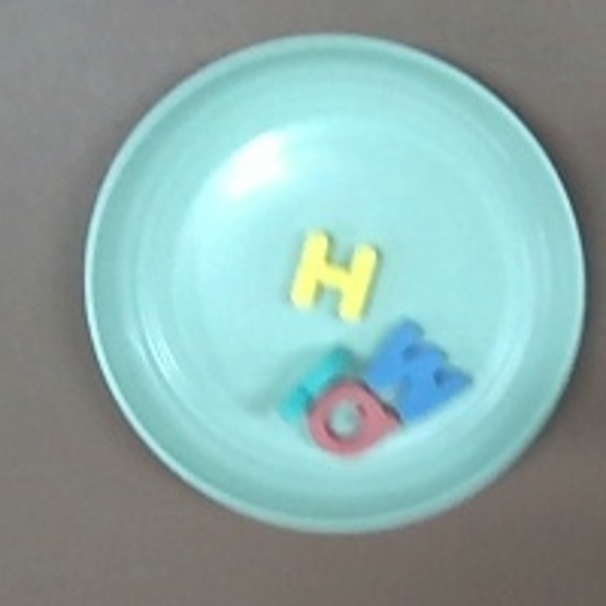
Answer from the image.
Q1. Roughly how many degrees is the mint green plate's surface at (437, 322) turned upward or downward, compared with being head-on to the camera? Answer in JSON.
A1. {"direction": "down", "degrees": 9}

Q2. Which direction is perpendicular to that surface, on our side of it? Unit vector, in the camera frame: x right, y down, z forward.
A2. x=-0.09, y=0.14, z=-0.99

